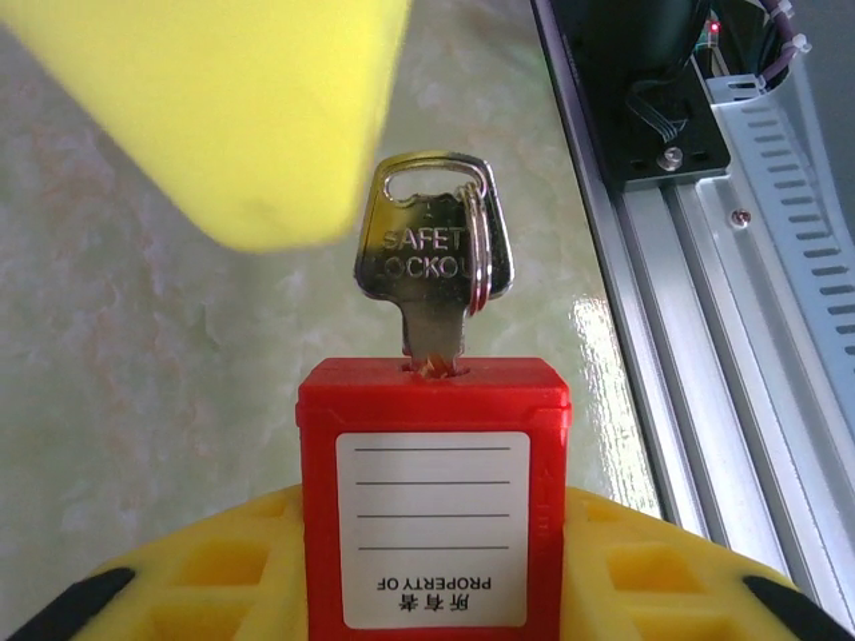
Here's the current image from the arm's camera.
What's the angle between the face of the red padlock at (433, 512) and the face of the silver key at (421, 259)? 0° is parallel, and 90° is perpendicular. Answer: 1 deg
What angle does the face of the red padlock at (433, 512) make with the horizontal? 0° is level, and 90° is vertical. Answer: 28 deg
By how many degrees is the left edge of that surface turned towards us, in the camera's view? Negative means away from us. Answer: 2
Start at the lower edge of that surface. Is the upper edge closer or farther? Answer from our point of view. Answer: Closer
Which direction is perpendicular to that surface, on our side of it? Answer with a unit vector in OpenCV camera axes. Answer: x=0.01, y=0.11, z=-0.99
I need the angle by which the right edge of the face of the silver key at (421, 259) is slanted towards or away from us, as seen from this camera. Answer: Towards by 1 deg
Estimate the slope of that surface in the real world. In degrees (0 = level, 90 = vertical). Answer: 28 deg
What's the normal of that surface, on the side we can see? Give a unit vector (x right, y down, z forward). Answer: x=0.00, y=0.11, z=-0.99
